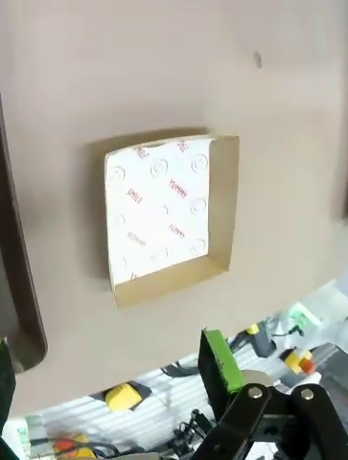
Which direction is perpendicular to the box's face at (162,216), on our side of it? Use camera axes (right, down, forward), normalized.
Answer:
(0.55, 0.39, -0.74)
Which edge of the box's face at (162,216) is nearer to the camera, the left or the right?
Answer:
Left
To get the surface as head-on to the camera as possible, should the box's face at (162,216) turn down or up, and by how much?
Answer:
Turn it 25 degrees up
